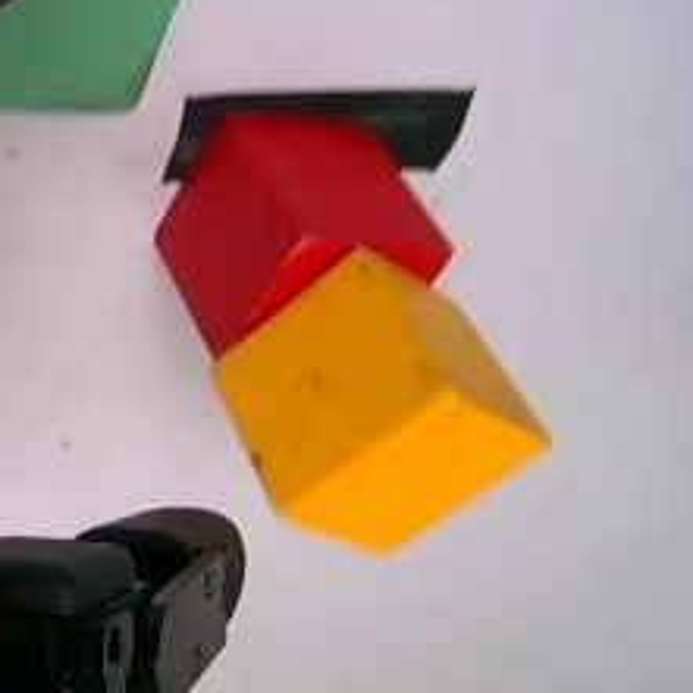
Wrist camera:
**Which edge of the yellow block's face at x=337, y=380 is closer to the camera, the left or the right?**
Right

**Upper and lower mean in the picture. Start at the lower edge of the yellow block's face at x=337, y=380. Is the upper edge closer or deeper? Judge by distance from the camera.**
Deeper

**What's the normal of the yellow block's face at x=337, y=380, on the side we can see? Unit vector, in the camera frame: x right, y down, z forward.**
x=-0.59, y=-0.26, z=-0.76

